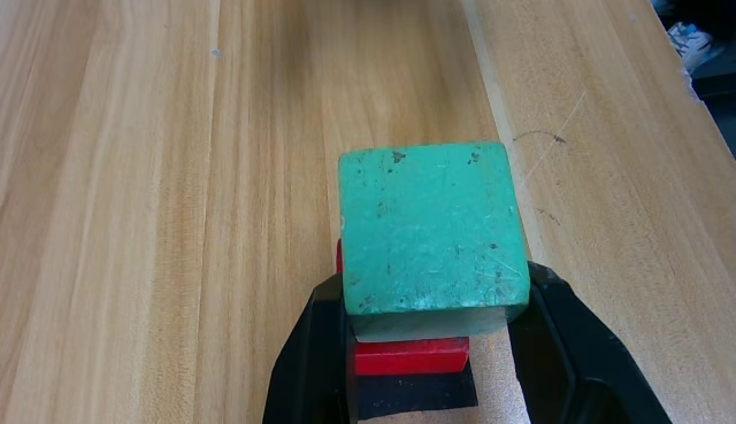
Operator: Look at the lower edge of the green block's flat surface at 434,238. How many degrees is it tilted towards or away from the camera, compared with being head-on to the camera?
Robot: Towards by 21°.
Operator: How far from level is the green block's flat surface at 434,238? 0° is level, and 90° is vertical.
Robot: 7°.
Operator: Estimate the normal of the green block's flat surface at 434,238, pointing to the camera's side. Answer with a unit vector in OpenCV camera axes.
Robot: (-0.04, -0.41, -0.91)
